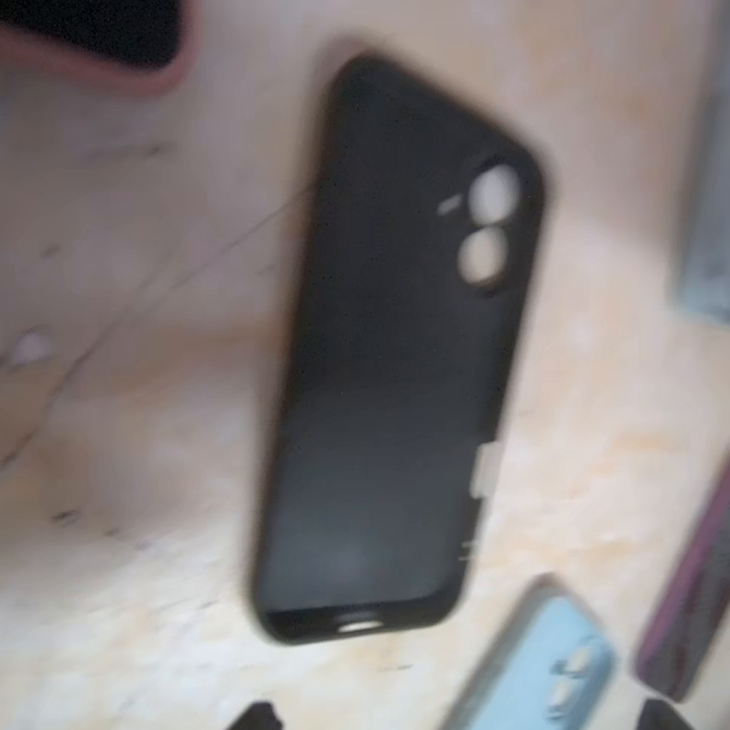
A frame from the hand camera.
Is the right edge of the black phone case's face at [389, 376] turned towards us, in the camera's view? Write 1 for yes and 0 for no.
0
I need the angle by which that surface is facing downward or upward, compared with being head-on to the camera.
Down by 7°
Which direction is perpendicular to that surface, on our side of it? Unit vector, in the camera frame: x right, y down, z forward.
[0.45, 0.08, -0.89]
